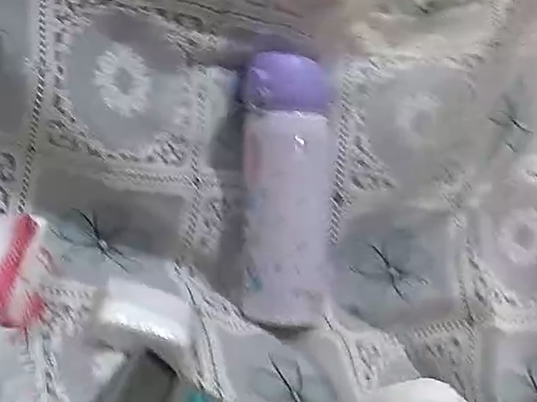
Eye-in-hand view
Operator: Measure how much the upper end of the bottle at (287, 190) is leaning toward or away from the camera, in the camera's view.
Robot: 3 degrees toward.
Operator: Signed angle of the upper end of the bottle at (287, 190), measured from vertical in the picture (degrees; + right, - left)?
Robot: 0
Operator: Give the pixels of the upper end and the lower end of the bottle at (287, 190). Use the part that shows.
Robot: (282, 52) and (283, 328)
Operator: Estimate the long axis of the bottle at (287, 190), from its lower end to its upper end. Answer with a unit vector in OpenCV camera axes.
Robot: [0.02, -1.00, -0.07]
